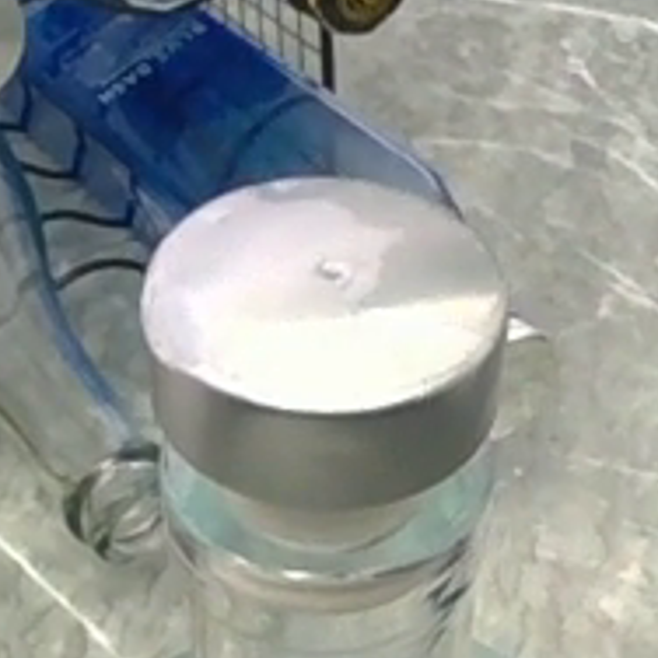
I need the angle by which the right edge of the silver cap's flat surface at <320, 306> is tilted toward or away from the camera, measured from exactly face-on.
0°.
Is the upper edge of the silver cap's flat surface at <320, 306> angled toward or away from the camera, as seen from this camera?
Away.
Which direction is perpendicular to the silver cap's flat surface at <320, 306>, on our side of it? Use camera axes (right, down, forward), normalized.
(0.00, -0.72, -0.69)
